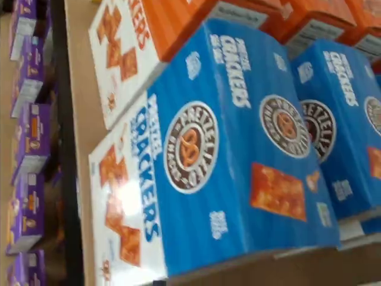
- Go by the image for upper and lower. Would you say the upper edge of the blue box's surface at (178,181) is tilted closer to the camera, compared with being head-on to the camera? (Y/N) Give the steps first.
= Normal (right, down, forward): (-0.83, -0.14, -0.55)
Result: N
